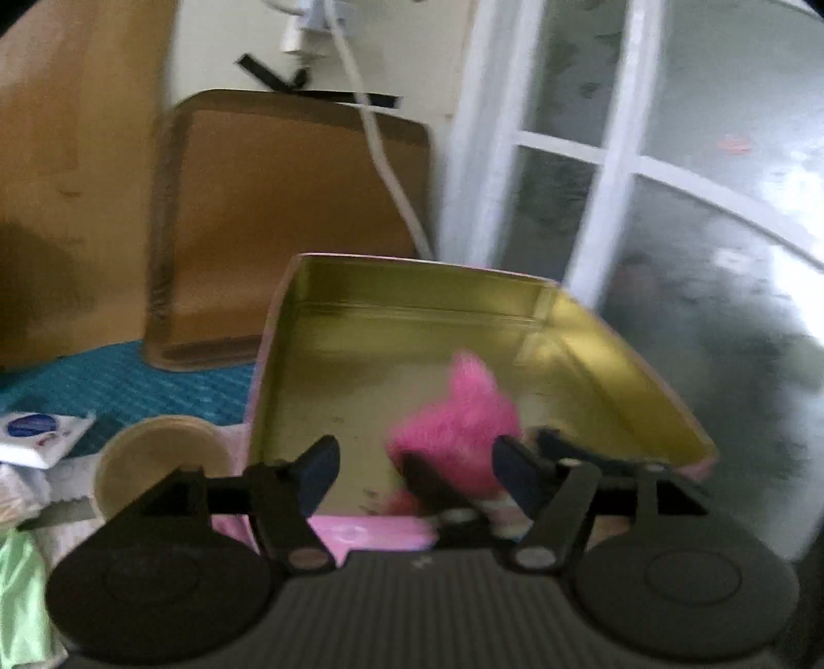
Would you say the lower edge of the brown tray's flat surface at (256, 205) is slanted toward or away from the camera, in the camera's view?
away
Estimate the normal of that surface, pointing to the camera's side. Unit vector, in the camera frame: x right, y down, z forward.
[0.46, 0.45, -0.77]
